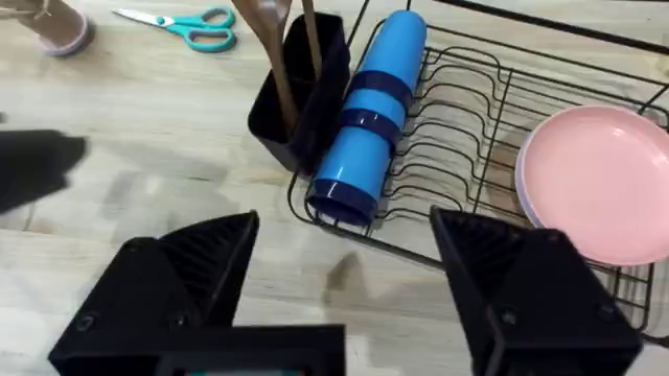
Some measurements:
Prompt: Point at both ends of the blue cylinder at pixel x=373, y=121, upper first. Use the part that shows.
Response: x=408, y=11 and x=340, y=220

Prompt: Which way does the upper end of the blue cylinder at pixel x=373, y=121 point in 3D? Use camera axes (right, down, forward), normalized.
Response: [0.31, -0.91, 0.28]

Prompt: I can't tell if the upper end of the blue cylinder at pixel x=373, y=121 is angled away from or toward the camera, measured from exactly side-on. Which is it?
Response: away from the camera

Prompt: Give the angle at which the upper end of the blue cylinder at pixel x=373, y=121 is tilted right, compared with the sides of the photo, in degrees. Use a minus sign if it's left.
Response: 18

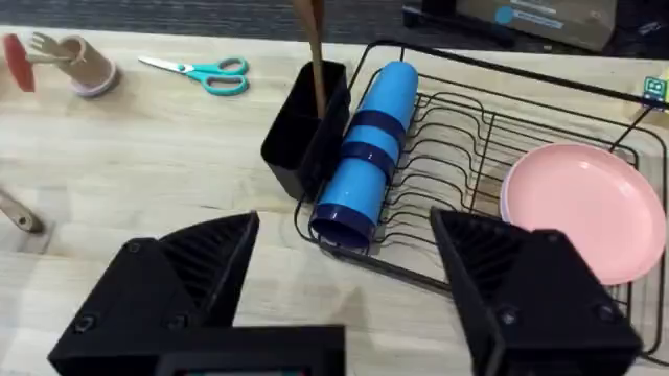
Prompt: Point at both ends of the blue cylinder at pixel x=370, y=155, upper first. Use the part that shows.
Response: x=403, y=62 and x=338, y=244

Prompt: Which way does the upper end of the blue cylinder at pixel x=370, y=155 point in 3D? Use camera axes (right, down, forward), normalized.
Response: [0.33, -0.86, 0.40]

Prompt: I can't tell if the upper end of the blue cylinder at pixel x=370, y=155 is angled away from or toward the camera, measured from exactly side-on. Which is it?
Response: away from the camera

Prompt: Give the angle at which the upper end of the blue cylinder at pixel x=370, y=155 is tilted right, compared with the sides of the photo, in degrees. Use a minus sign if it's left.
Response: 19

